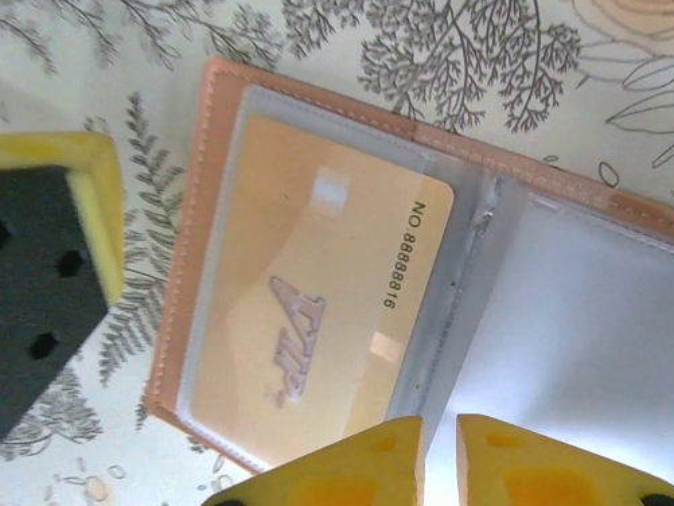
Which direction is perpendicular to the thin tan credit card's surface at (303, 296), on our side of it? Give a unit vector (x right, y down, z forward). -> (-0.50, 0.17, -0.85)
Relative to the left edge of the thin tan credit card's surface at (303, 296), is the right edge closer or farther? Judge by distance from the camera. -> closer
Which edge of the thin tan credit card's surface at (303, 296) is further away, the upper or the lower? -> lower
